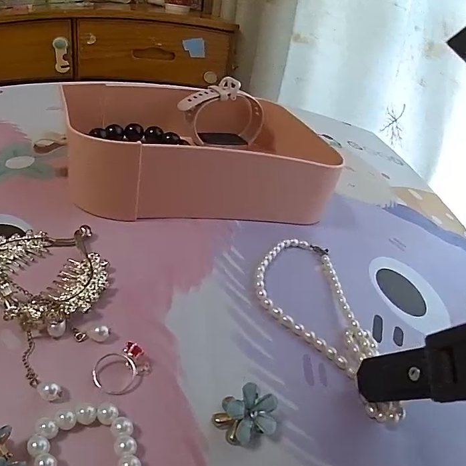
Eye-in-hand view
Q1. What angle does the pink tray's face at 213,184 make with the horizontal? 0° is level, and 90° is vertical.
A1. 89 deg

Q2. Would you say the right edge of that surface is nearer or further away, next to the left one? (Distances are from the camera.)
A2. further away

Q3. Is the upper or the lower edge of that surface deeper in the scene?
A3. lower

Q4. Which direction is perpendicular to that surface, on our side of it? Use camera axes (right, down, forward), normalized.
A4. x=0.33, y=0.59, z=-0.74

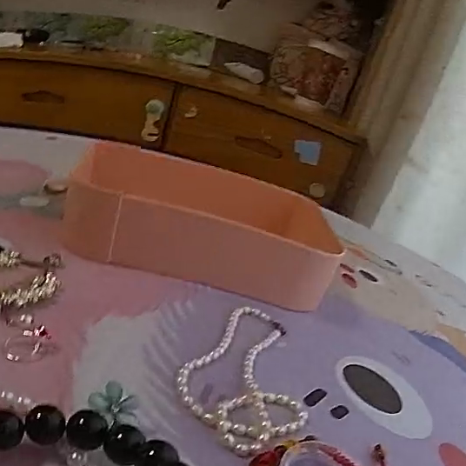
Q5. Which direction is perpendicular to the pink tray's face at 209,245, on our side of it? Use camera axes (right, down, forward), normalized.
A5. x=0.06, y=0.37, z=-0.93

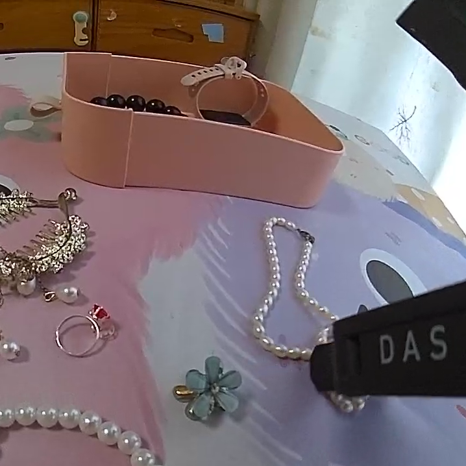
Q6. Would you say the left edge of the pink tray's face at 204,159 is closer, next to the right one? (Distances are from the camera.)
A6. yes

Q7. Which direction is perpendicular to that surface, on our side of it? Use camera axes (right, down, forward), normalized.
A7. x=0.25, y=0.65, z=-0.72

